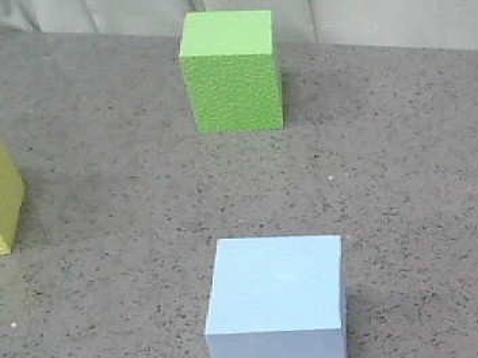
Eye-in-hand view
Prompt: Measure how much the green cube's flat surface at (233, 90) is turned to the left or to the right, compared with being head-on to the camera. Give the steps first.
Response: Normal (right, down, forward): (-0.03, 0.64, -0.76)
Result: left by 3°

